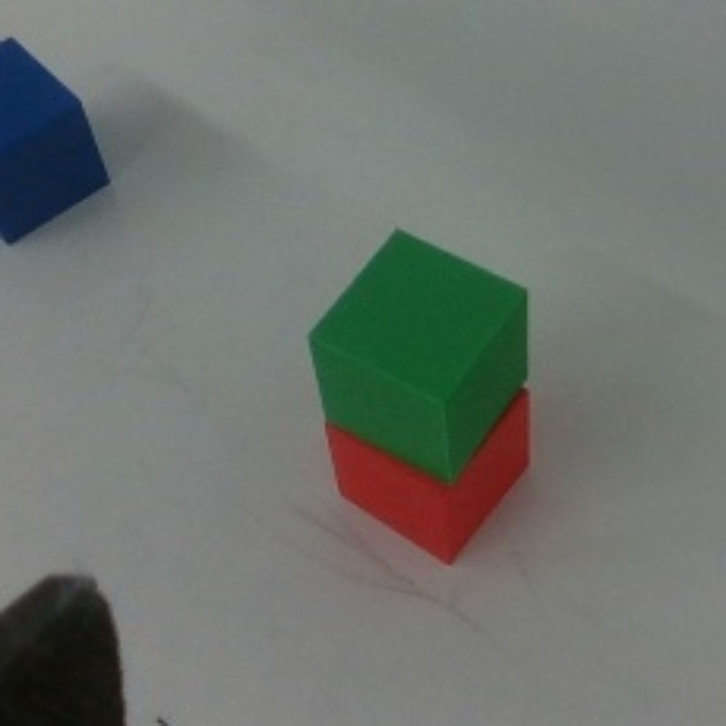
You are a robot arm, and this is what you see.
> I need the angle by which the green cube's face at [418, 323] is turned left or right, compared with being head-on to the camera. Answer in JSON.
{"direction": "left", "degrees": 5}
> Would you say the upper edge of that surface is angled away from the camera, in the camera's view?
Yes.
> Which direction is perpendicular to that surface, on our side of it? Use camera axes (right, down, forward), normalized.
(-0.10, -0.51, -0.85)
